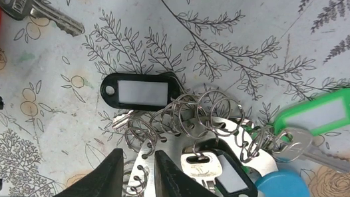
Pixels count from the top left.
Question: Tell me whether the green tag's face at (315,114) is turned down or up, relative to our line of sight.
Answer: down

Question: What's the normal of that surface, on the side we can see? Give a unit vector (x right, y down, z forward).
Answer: (-0.03, 0.33, -0.94)

